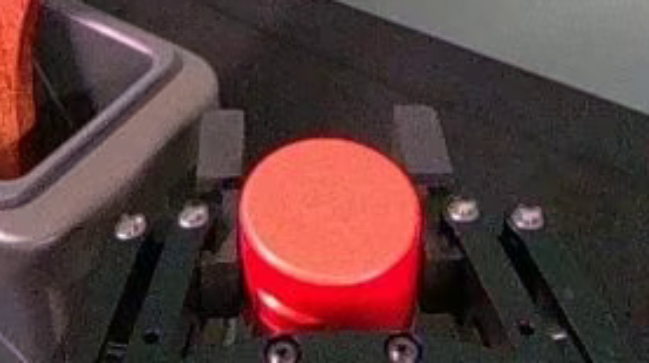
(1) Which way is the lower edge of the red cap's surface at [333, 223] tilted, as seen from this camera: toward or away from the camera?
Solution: Toward
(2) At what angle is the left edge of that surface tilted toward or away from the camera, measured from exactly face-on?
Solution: 1° toward
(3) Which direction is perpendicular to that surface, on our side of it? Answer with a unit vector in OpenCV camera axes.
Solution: (0.00, -0.71, -0.71)
